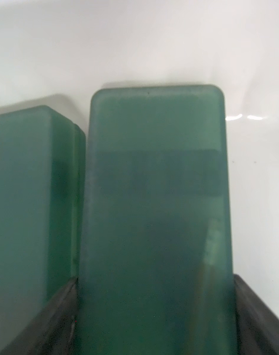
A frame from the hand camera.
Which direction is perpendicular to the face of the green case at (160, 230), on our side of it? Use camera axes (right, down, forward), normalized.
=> [-0.16, -0.21, -0.96]
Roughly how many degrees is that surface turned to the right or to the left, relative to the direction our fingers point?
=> 7 degrees to the left.
